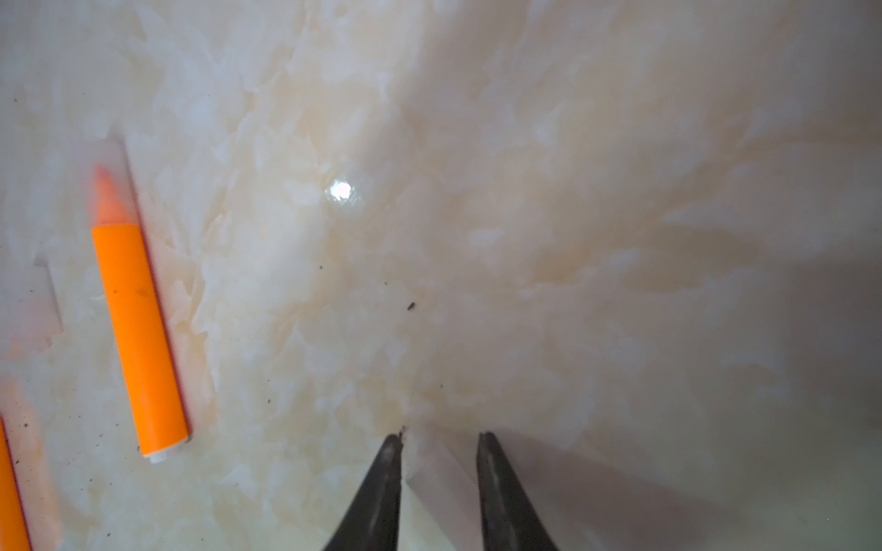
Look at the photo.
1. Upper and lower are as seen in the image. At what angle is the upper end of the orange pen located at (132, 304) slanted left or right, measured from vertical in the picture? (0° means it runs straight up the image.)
left by 12 deg
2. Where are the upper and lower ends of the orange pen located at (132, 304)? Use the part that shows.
(97, 139) and (166, 458)
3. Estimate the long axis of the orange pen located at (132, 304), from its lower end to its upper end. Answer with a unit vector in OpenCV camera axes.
(-0.23, -0.97, 0.01)
